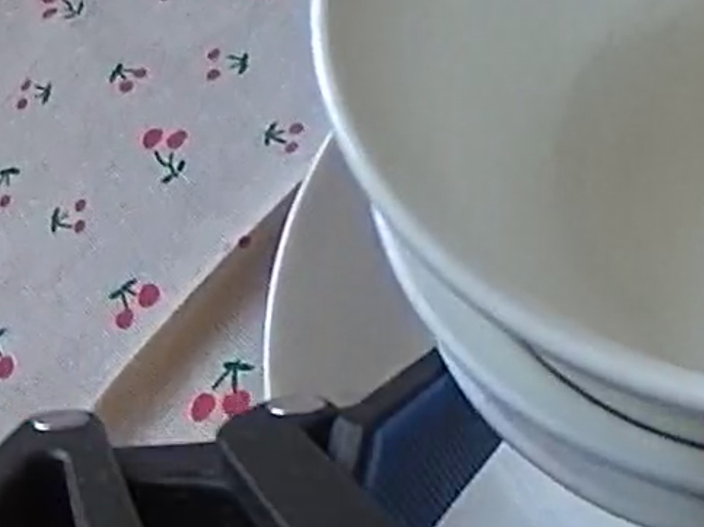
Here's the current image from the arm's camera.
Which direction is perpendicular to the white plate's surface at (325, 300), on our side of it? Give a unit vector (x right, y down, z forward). [0.11, -0.39, -0.92]
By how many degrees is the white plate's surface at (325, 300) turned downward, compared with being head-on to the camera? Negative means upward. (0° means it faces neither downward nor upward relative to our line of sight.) -21
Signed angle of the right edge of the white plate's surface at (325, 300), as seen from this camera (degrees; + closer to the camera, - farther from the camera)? -5
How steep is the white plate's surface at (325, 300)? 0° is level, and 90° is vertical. 26°
